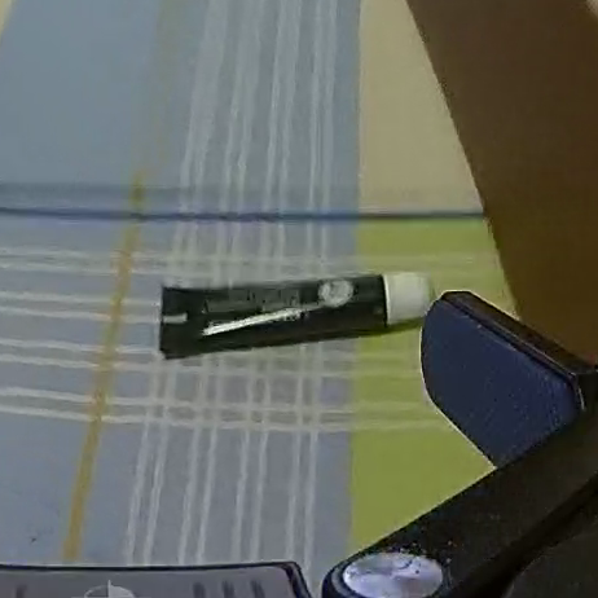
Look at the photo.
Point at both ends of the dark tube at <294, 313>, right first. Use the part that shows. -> <432, 297> and <156, 325>
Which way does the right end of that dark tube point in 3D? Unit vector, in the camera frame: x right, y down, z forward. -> (0.99, -0.09, -0.05)
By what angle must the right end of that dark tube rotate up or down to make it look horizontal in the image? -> turn it 6° down
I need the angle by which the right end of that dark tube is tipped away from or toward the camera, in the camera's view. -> 3° toward the camera
